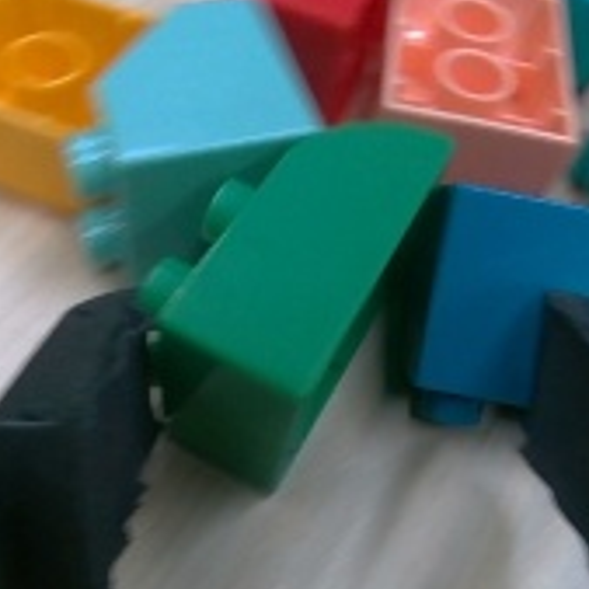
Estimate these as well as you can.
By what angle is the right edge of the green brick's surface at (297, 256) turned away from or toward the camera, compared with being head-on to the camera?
7° away from the camera

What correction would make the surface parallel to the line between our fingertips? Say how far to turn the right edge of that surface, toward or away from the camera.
turn it 5° toward the camera

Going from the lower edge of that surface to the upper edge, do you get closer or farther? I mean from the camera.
farther

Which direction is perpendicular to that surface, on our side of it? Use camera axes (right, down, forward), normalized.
[0.10, -0.55, -0.83]

